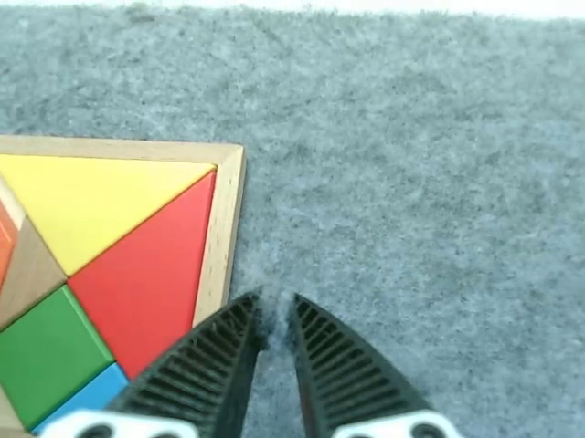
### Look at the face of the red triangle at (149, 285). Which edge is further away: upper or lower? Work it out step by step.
Normal (right, down, forward): x=-0.05, y=-0.33, z=-0.94
Result: Upper

